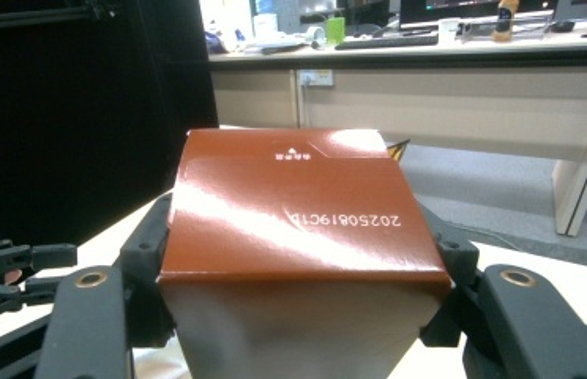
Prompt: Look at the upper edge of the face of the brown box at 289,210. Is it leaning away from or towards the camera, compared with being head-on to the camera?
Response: Away from the camera.

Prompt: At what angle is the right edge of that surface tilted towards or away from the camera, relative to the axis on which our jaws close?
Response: 1 degree towards the camera.

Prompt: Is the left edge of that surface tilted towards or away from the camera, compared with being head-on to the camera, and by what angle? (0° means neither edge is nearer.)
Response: 6 degrees towards the camera.

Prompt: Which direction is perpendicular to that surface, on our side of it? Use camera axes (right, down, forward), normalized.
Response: [0.08, -0.73, -0.68]

